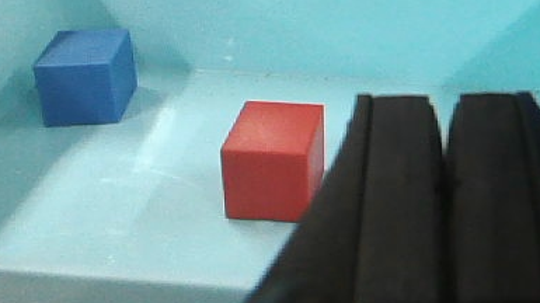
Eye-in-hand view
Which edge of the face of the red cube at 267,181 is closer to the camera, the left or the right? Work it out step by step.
Normal (right, down, forward): (-0.19, 0.64, -0.74)
Result: right

